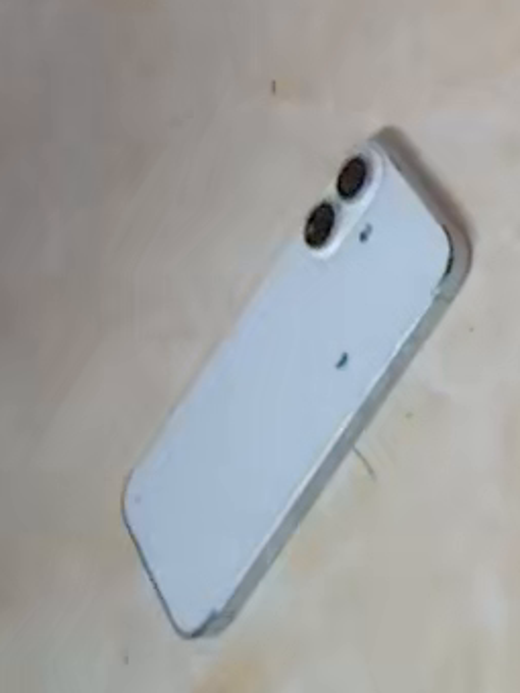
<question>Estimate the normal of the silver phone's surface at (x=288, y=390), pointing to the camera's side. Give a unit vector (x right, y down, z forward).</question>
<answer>(-0.80, -0.18, -0.57)</answer>
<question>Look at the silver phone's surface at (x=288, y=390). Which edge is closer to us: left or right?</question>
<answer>The right edge.</answer>
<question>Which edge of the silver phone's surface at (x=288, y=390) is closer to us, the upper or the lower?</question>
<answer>The lower edge.</answer>
